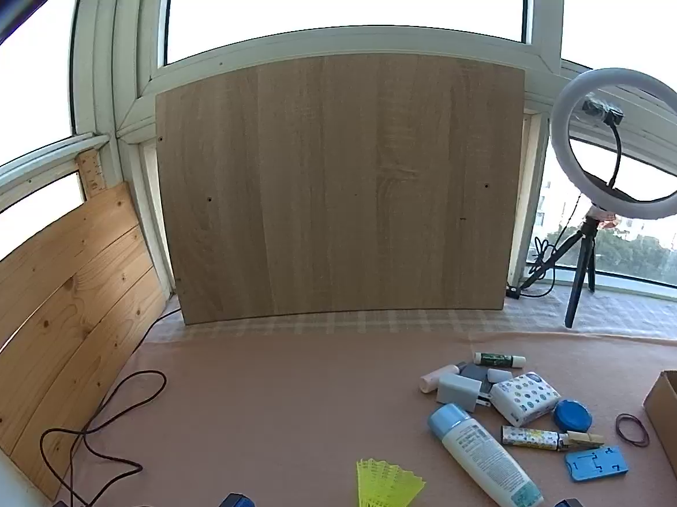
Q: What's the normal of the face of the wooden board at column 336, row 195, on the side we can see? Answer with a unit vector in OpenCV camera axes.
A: x=-0.07, y=0.24, z=-0.97
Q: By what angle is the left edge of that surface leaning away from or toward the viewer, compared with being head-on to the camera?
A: Away by 5 degrees.
